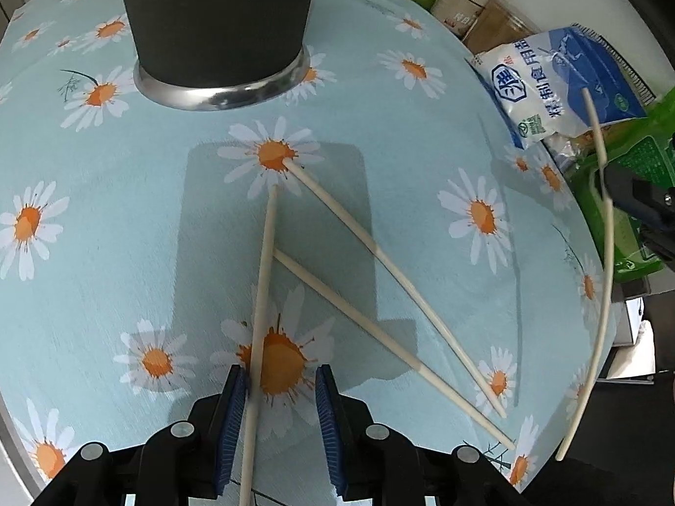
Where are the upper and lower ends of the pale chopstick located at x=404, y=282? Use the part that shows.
x=284, y=159 and x=505, y=418

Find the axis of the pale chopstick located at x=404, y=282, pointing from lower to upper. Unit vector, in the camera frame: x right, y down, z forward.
(-0.69, -0.73, 0.02)

